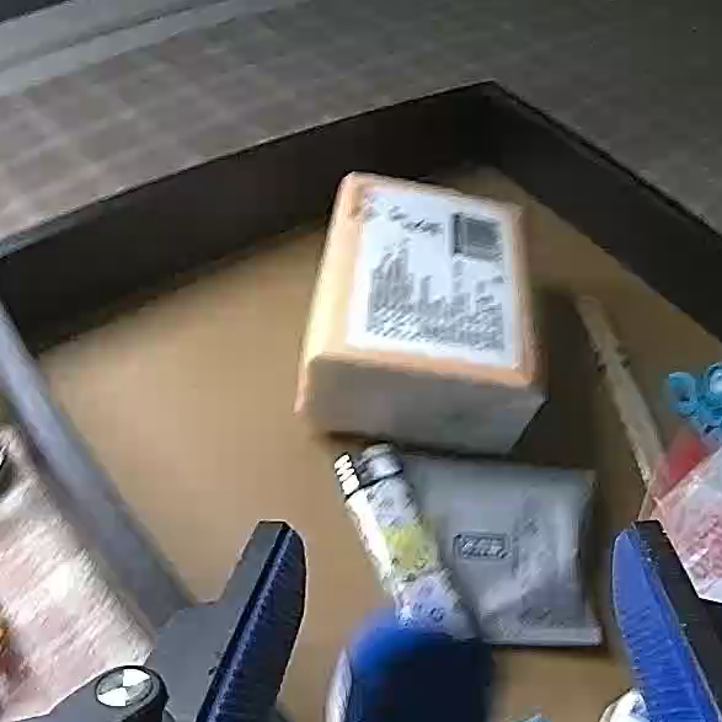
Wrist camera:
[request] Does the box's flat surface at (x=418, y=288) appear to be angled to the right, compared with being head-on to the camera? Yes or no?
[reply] yes
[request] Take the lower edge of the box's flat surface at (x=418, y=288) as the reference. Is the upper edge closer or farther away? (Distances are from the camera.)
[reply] farther away
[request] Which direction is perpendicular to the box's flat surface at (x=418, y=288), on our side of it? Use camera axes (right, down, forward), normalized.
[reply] (0.14, -0.64, -0.76)
